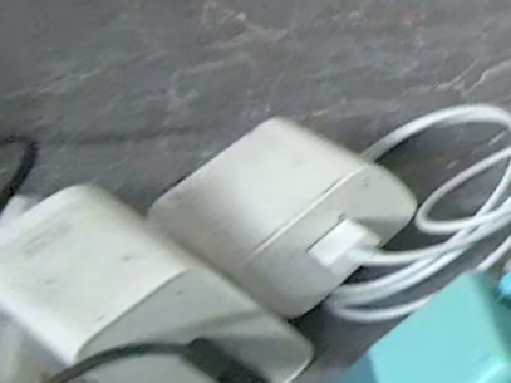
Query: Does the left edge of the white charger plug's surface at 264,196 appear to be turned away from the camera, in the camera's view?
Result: yes
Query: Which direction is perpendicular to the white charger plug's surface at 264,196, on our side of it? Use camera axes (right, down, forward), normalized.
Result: x=-0.62, y=-0.61, z=-0.49
